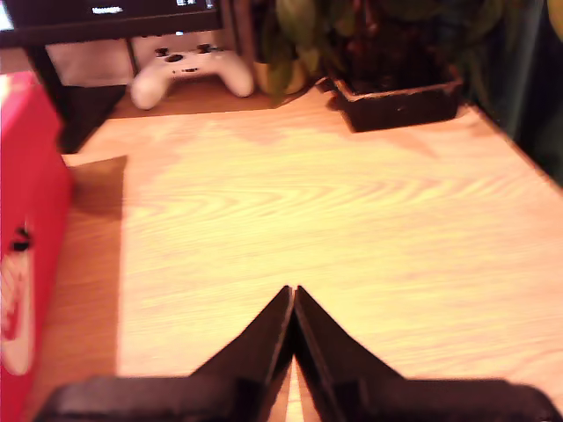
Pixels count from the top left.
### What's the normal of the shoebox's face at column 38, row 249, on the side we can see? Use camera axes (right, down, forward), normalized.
(0.97, -0.17, 0.20)

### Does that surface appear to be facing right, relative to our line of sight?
yes

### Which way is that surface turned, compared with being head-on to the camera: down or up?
up

